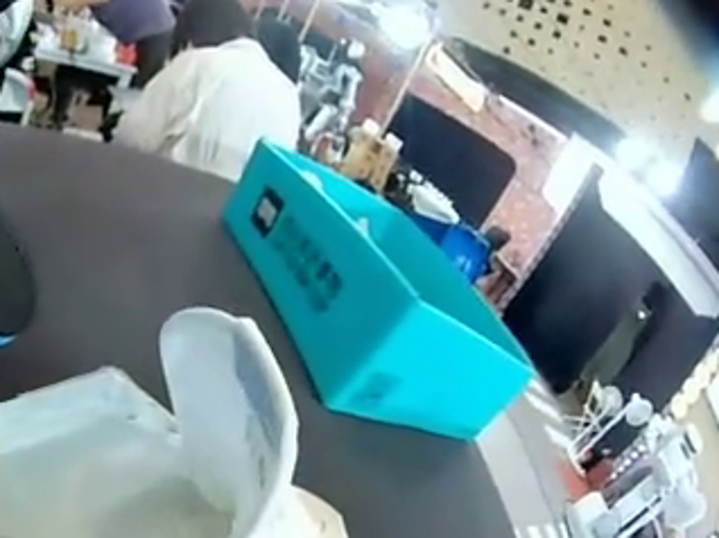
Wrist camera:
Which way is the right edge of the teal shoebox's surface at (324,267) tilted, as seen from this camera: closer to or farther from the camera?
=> closer
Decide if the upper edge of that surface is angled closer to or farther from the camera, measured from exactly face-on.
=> farther
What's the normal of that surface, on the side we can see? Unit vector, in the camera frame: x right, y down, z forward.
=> [-0.66, -0.29, -0.69]
